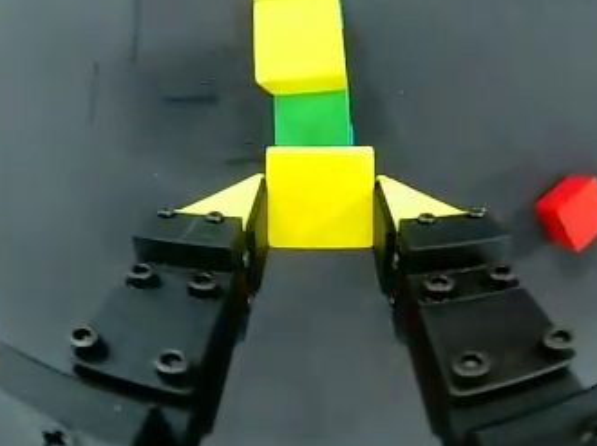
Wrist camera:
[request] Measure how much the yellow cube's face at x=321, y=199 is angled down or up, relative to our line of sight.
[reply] 7° down
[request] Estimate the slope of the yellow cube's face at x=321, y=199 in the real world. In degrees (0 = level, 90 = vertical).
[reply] 4°
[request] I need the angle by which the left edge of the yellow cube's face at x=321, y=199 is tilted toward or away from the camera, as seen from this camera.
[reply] 1° away
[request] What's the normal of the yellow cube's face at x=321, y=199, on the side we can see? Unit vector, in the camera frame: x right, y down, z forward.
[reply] [-0.08, 0.18, -0.98]
